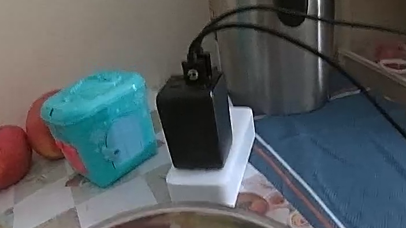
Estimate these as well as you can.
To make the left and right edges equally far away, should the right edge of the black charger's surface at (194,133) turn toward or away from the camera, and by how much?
Turn it 15 deg away from the camera.
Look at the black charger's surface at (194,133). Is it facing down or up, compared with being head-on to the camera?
Down.
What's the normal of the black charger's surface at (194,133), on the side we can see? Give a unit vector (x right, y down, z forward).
x=-0.20, y=0.50, z=-0.84
